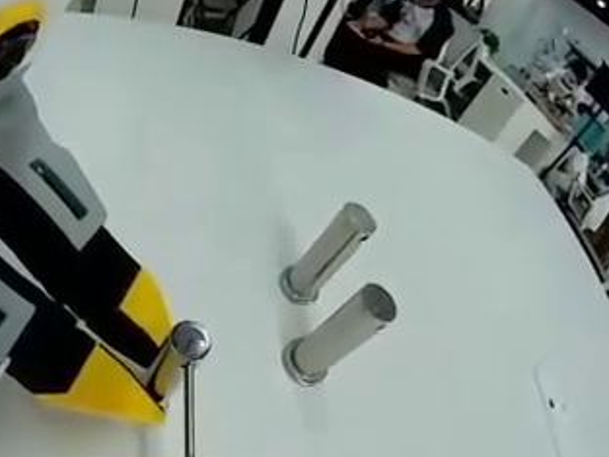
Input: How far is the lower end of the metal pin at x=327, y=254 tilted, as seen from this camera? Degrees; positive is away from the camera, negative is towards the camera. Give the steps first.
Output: Ends: lower x=286, y=298; upper x=366, y=210
Axis, upper to lower (right, down, forward): [-0.50, 0.63, 0.59]
Result: 38
